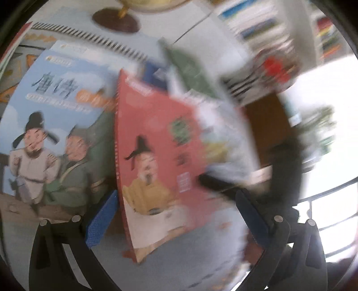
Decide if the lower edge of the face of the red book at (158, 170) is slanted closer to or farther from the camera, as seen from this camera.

closer

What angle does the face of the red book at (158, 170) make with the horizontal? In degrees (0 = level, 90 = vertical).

4 deg

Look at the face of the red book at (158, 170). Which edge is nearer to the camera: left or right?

left

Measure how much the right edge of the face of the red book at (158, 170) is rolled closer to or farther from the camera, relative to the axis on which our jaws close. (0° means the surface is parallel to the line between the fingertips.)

48 deg farther

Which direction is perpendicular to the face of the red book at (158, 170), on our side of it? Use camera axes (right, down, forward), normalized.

(0.76, -0.26, -0.59)

